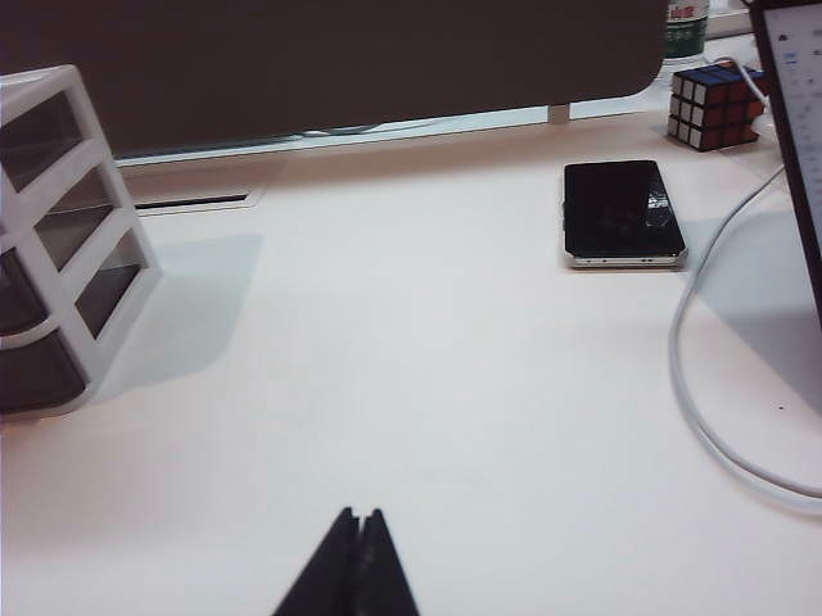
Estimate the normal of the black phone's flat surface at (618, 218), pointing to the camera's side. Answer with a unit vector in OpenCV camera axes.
[-0.13, -0.82, -0.55]
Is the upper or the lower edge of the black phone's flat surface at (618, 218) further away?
upper
